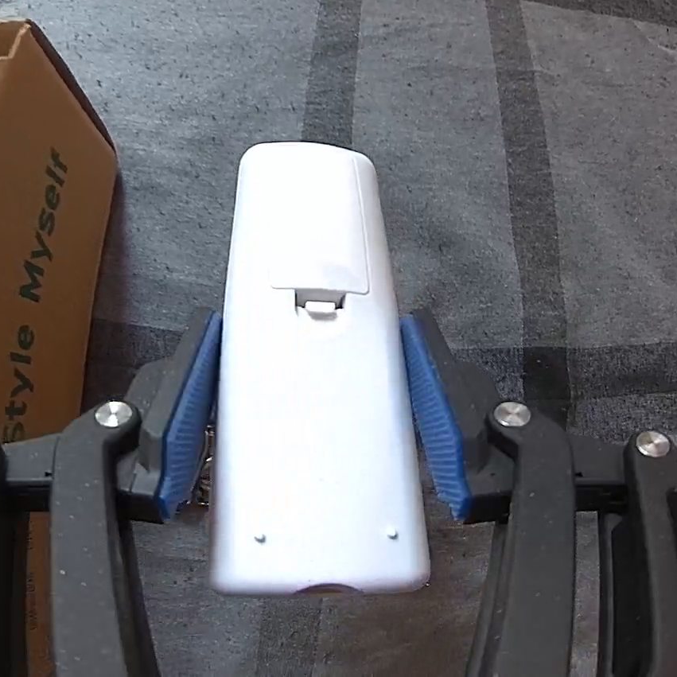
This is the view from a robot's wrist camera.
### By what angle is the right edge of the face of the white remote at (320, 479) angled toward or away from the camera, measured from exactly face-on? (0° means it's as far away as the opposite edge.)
5 degrees away

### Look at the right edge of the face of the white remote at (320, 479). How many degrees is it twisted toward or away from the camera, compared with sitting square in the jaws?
4 degrees away

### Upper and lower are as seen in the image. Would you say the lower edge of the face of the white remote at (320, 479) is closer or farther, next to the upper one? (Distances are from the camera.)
Closer

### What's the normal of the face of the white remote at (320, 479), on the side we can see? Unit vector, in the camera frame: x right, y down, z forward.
[0.11, -0.54, -0.84]

